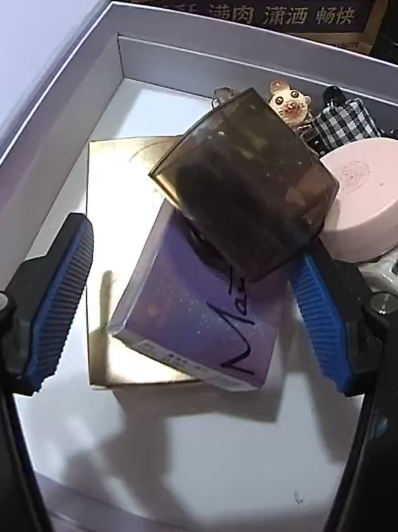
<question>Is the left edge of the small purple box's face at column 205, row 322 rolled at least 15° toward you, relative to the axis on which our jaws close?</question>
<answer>yep</answer>
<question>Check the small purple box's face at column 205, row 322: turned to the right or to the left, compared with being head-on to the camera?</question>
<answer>to the right</answer>
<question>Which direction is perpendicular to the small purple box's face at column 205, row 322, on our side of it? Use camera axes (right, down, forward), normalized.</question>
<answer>x=0.46, y=-0.17, z=-0.87</answer>
